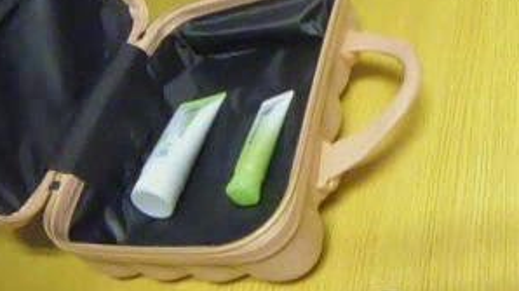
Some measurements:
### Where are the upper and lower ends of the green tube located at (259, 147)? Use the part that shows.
(282, 90) and (238, 205)

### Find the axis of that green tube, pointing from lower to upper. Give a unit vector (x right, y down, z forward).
x=0.28, y=-0.78, z=0.56

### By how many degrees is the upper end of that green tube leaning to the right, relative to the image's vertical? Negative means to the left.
21

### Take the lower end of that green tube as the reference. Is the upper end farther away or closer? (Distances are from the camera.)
farther away

